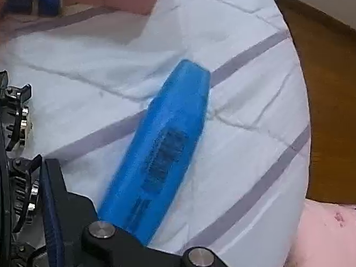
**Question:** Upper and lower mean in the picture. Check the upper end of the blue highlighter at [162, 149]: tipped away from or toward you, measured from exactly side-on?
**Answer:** away from me

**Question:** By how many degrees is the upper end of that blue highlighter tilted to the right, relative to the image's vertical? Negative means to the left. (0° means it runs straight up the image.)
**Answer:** 23

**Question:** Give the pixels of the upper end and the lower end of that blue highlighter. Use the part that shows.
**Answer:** [194, 63] and [121, 233]

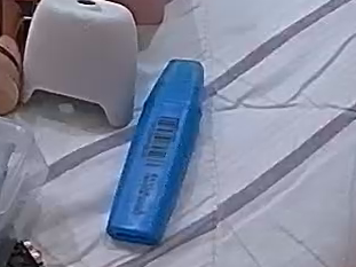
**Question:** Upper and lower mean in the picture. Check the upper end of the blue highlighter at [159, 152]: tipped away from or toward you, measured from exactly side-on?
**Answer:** away from me

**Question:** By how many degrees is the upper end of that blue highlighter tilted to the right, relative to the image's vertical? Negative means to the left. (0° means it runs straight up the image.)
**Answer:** 17

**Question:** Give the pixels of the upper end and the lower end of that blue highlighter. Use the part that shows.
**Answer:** [187, 58] and [131, 244]

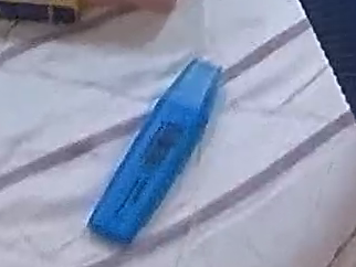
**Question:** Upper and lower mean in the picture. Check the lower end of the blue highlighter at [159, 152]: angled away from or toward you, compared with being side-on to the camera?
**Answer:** toward me

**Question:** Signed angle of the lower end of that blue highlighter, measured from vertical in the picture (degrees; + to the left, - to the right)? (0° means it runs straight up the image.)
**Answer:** 30

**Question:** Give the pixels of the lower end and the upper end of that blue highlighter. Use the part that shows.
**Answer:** [105, 239] and [209, 62]

